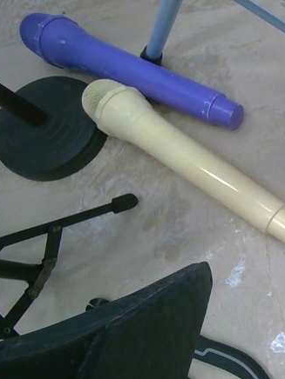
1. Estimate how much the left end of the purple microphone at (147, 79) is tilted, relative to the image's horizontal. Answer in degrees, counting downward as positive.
-23
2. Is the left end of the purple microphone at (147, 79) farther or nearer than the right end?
Farther.
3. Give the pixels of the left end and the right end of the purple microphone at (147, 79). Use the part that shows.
(20, 24) and (243, 120)
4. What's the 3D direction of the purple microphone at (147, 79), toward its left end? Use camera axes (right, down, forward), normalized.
[-0.76, -0.39, 0.53]
